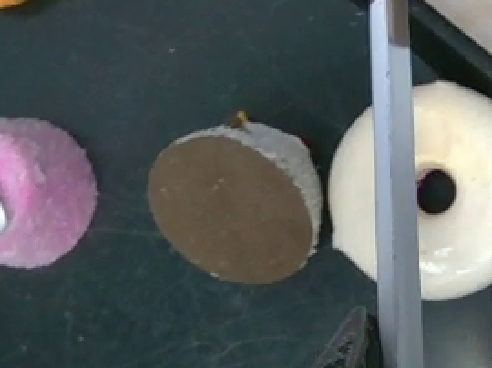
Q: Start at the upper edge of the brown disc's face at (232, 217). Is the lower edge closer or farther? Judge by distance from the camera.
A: farther
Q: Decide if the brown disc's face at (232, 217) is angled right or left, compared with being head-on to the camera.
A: left
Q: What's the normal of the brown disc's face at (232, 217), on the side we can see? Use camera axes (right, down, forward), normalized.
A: [-0.45, 0.44, -0.78]
